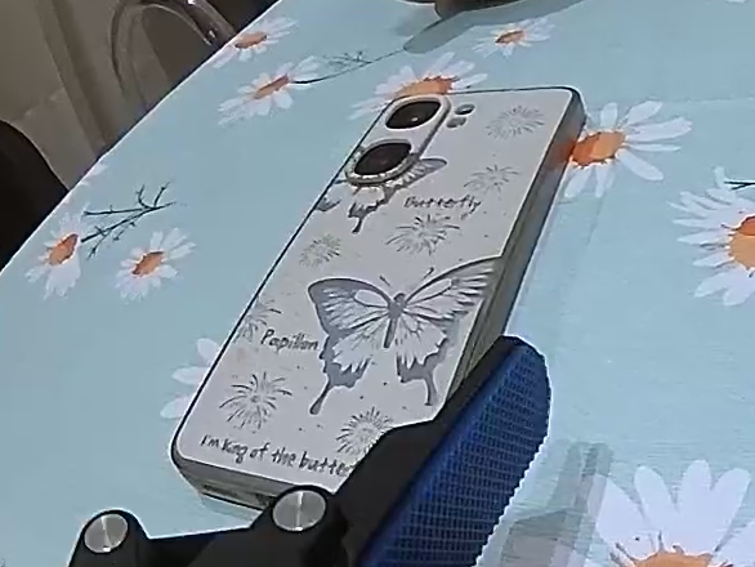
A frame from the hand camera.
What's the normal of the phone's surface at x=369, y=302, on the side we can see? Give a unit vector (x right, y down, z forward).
x=-0.36, y=-0.73, z=-0.58
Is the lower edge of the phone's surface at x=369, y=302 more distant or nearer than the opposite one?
nearer
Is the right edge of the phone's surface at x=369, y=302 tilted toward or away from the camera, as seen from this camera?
toward the camera
